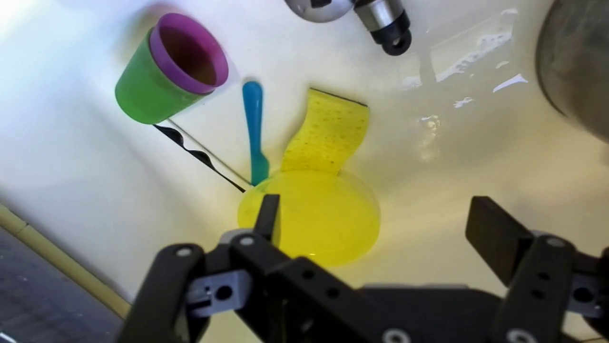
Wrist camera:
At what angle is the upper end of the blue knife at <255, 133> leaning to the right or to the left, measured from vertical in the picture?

5° to the left.

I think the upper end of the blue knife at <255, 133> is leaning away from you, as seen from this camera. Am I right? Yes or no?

No.

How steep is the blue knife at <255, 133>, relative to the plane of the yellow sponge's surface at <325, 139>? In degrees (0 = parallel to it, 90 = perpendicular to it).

2°.

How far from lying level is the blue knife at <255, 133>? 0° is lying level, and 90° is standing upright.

3°.

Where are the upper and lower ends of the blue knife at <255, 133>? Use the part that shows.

<251, 80> and <260, 185>

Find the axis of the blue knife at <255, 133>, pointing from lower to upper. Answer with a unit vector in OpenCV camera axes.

(0.01, -0.80, -0.60)

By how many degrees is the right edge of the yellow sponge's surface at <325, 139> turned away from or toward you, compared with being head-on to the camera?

4° toward me.

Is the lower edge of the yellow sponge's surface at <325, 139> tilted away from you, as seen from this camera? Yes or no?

Yes.

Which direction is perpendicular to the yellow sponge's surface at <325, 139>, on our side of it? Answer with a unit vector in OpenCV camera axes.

(-0.10, 0.57, -0.82)

